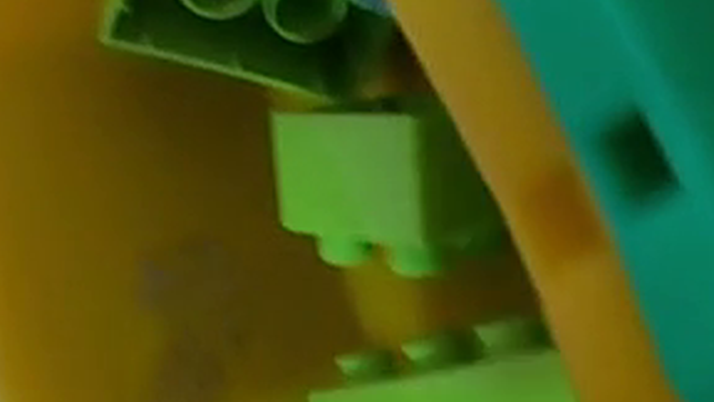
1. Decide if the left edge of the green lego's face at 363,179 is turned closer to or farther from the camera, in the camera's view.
Farther.
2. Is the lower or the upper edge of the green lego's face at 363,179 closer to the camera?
Upper.
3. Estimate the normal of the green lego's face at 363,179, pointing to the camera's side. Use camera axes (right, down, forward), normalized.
x=-0.69, y=0.14, z=-0.71
